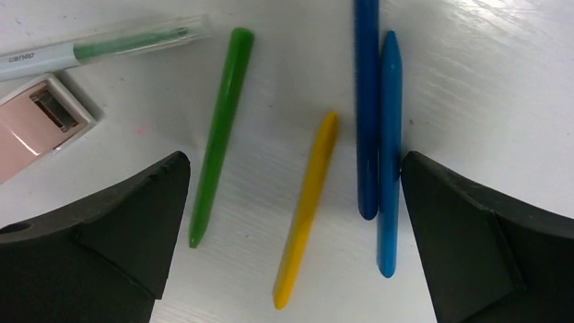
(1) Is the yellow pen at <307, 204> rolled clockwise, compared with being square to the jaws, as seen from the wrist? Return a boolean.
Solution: true
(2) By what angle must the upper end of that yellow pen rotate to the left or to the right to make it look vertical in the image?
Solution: turn it 15 degrees to the left
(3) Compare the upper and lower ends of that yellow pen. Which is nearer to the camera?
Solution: the upper end
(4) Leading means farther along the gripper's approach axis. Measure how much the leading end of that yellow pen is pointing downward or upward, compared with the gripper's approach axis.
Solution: 68 degrees upward
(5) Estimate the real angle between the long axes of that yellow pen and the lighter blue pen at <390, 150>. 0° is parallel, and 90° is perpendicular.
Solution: 16 degrees
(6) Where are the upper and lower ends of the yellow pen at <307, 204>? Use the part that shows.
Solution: <333, 111> and <278, 310>
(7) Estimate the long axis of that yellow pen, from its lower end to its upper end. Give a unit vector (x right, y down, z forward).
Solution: x=0.18, y=-0.80, z=-0.58
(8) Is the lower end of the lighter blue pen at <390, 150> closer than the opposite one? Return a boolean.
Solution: false
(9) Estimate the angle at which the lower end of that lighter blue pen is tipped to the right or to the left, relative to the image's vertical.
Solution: 2 degrees to the left
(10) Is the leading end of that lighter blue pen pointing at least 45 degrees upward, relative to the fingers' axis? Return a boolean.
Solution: true
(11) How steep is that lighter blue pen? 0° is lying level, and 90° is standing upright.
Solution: 0 degrees
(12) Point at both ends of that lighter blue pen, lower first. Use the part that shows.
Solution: <386, 277> and <393, 31>
